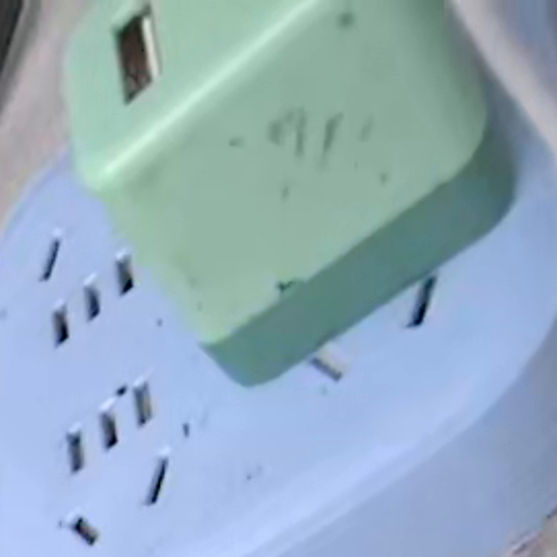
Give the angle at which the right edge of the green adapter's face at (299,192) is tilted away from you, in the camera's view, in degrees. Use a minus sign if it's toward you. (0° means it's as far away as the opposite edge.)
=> 8
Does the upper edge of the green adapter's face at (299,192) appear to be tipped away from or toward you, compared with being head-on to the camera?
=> Toward.
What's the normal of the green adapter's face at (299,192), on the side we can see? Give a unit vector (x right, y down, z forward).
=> [0.11, 0.65, -0.75]
